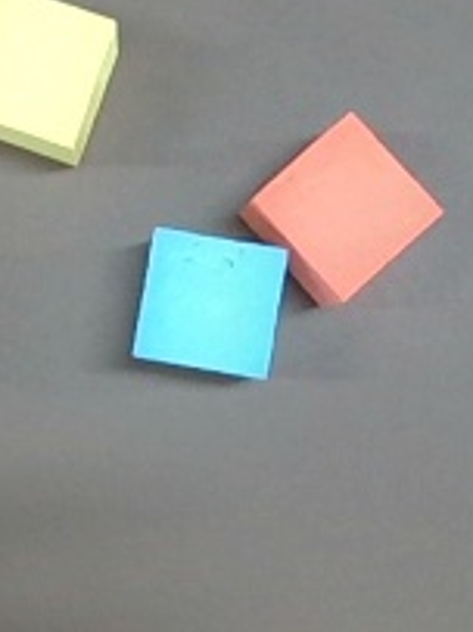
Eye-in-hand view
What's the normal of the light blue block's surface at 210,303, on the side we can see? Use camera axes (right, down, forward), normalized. [0.08, -0.02, -1.00]
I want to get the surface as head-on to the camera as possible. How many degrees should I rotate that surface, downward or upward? turn it down by 2°
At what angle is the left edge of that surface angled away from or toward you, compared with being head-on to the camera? toward by 3°
